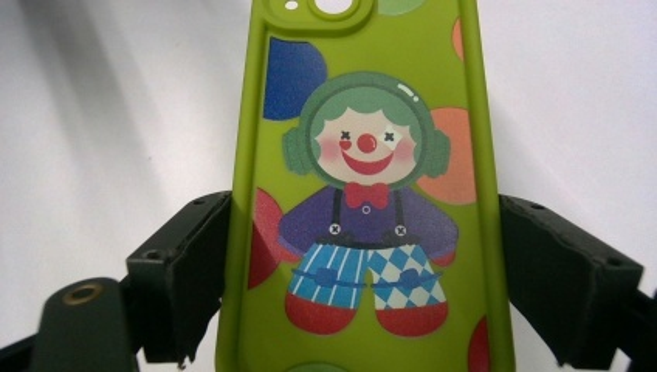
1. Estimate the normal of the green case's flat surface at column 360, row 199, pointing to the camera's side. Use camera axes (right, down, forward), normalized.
[-0.02, -0.28, -0.96]
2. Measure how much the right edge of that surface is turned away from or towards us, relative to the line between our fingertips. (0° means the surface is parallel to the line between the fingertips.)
2° towards
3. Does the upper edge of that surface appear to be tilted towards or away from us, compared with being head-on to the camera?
away
